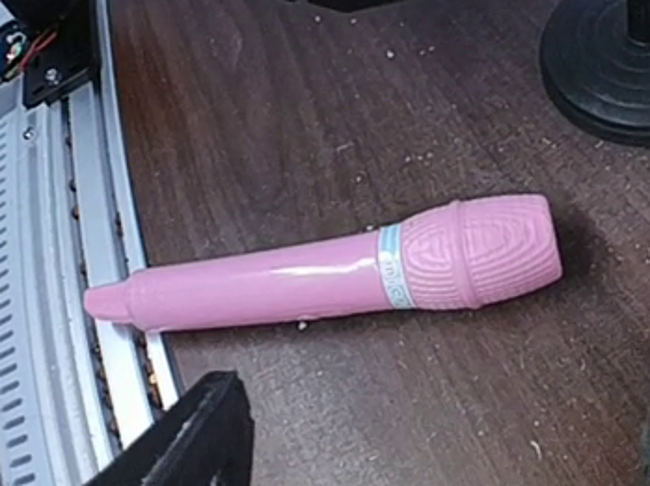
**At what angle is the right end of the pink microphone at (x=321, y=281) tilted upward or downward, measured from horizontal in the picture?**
up by 8 degrees

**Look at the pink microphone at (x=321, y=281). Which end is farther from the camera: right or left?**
left

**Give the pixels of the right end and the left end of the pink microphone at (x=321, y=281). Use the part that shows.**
(x=556, y=237) and (x=84, y=307)

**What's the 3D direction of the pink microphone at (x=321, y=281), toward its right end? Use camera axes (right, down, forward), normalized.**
[0.90, -0.17, -0.40]

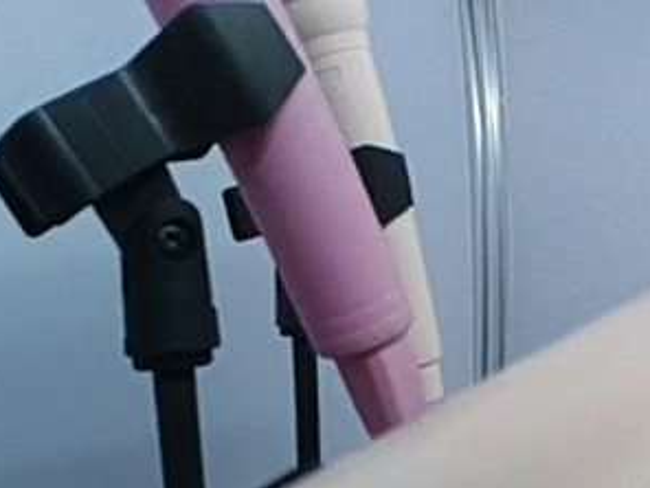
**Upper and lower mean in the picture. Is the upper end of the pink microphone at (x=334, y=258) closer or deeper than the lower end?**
closer

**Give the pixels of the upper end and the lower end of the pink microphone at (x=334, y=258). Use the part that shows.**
(x=260, y=93) and (x=399, y=427)

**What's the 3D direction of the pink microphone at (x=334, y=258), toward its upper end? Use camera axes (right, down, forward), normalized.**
[-0.37, -0.91, -0.16]

